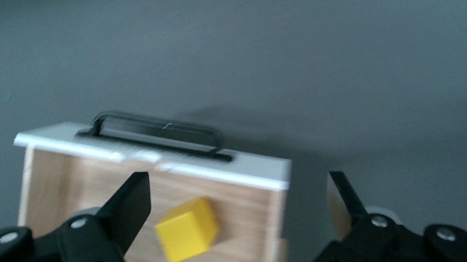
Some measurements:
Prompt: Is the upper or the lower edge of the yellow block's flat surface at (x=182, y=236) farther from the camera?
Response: lower

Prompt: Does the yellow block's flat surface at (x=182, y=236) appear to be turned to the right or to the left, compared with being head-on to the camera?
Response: left

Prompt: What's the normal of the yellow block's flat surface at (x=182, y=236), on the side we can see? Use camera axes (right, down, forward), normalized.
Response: (-0.13, 0.20, -0.97)

